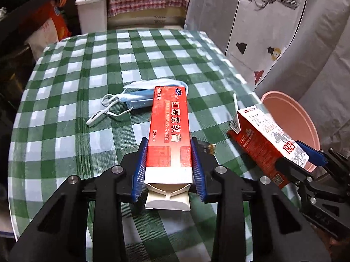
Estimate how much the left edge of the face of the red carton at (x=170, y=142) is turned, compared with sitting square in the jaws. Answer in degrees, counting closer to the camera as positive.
-2

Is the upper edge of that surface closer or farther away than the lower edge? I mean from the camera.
farther away

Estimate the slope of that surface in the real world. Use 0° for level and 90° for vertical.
10°

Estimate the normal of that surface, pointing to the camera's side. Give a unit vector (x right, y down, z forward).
[0.01, -0.56, -0.83]

